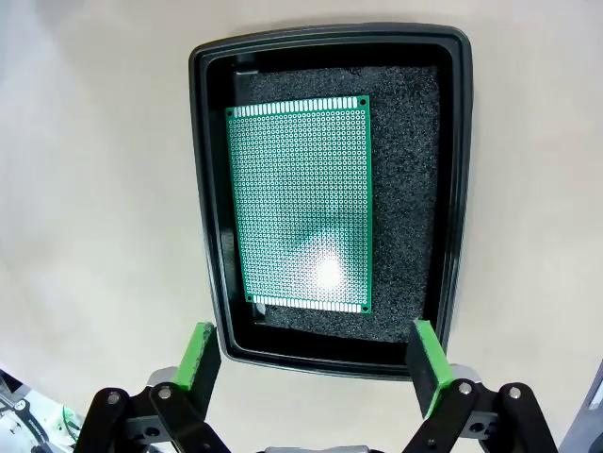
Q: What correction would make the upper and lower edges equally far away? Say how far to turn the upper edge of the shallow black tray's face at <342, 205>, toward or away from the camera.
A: Turn it away from the camera by 12°.
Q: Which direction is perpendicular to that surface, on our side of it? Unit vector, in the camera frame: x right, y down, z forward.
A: [-0.24, 0.27, -0.93]
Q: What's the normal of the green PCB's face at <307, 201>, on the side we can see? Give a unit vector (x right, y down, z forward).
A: [-0.23, 0.28, -0.93]
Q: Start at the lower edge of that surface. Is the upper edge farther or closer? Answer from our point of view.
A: Closer.
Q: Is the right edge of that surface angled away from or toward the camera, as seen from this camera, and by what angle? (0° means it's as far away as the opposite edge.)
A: Toward by 13°.
